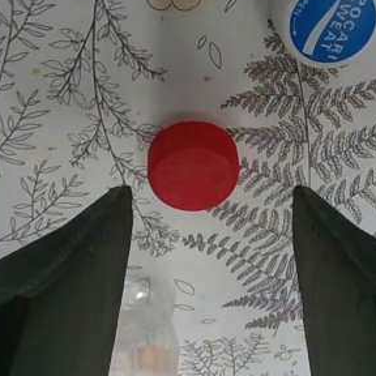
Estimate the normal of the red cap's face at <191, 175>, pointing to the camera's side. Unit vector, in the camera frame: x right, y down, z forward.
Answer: x=0.08, y=0.59, z=-0.81
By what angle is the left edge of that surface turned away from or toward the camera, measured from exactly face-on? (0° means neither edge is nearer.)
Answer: Toward by 6 degrees.
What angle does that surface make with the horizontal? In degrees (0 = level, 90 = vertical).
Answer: 5 degrees.
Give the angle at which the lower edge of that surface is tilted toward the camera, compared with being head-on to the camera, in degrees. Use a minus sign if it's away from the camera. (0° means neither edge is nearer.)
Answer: -35
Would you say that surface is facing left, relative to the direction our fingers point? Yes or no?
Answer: No.
